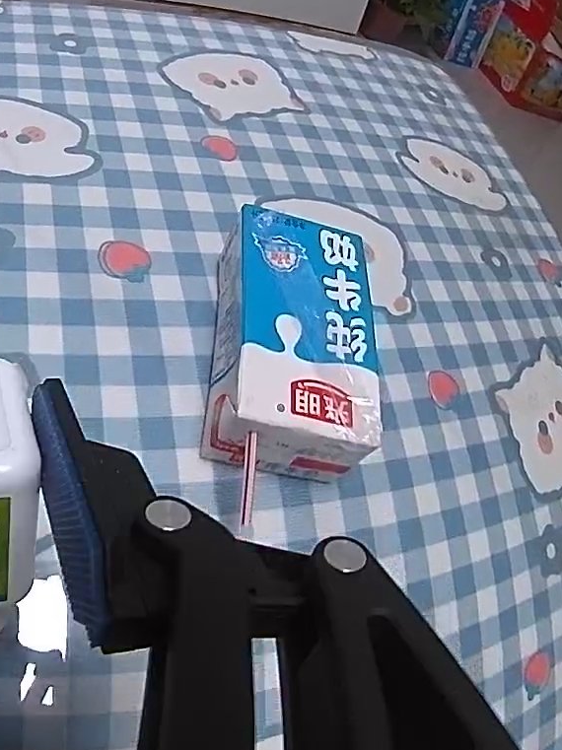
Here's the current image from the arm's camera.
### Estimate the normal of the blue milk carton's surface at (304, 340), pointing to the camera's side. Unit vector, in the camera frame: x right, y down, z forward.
(0.41, -0.47, -0.79)

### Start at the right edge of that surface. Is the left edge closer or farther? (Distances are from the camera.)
closer

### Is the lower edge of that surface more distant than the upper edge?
nope

